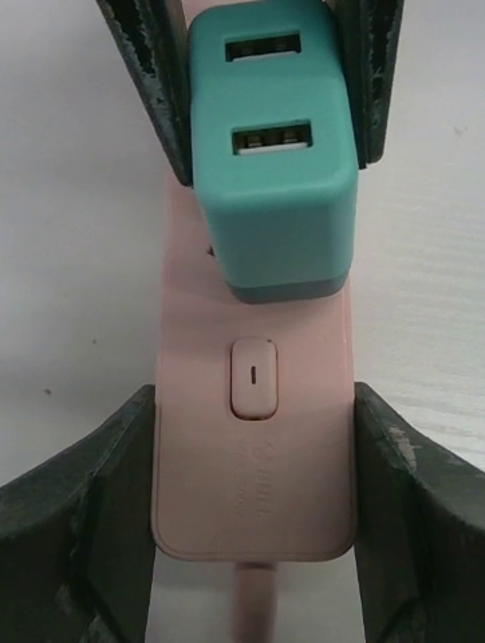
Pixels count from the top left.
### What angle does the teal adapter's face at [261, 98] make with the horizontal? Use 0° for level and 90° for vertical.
7 degrees.

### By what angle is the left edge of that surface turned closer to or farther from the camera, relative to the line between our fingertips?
Farther by 4 degrees.

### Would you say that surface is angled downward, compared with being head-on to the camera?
No.

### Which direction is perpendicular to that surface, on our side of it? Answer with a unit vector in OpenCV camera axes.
[-0.11, -0.27, -0.96]

